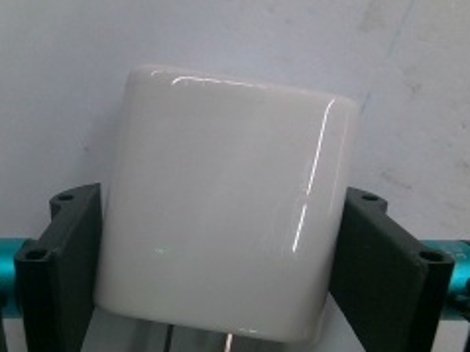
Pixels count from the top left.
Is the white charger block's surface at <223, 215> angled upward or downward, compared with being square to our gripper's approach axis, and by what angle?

Up by 15°.

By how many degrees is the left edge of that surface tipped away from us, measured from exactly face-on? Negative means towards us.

-5

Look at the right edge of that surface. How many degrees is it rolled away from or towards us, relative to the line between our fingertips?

Towards by 1°.

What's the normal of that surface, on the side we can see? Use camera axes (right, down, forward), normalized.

[0.11, -0.03, -0.99]

